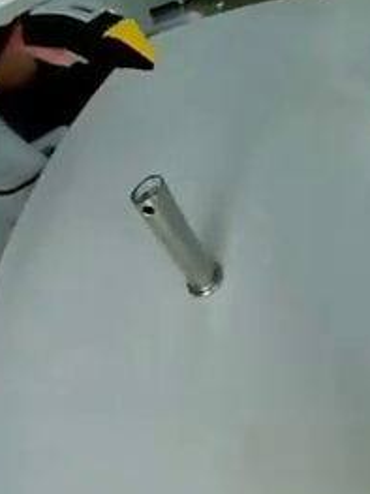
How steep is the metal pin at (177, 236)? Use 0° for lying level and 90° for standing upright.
88 degrees.
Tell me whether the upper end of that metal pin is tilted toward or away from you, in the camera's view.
Toward.
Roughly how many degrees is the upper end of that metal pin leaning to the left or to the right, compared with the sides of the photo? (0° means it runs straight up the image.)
Left by 33 degrees.
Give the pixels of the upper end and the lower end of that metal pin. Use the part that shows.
(142, 181) and (214, 290)
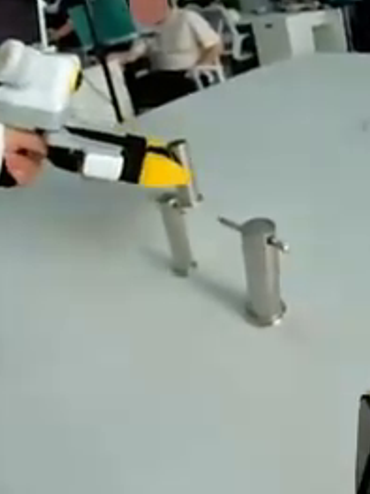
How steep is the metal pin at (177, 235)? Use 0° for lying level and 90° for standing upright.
87 degrees.
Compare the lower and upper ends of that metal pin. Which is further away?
Lower.
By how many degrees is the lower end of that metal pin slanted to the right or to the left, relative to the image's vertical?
Right by 11 degrees.
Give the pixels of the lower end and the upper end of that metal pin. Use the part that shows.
(185, 276) and (169, 193)
